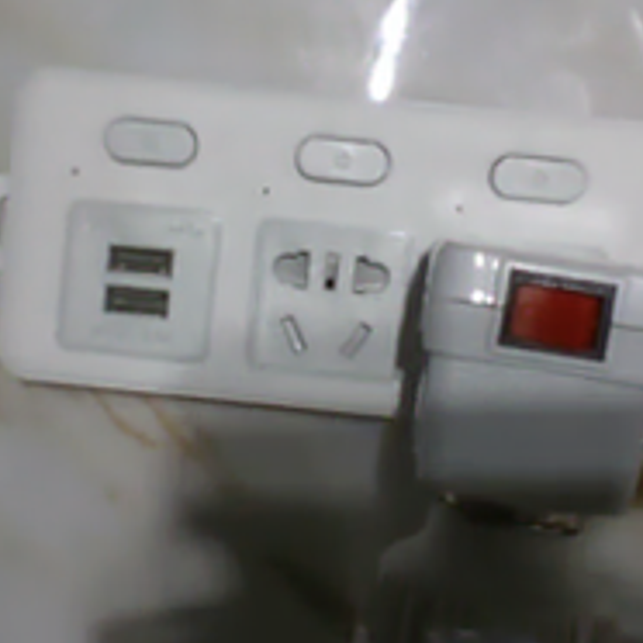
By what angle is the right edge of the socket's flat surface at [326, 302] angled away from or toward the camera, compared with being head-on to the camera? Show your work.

Normal (right, down, forward): [0.03, 0.08, -1.00]
Result: away by 2°

